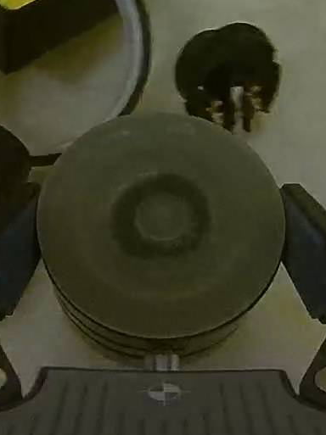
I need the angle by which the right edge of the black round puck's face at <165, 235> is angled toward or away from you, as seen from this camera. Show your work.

Normal (right, down, forward): (-0.04, -0.36, -0.93)
Result: 2 degrees toward

